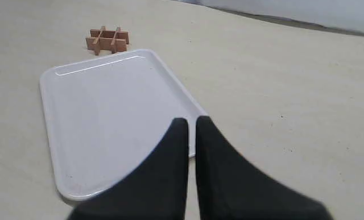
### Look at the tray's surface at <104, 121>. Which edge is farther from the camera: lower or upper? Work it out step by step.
Normal (right, down, forward): [0.04, -0.74, -0.67]
Result: Upper

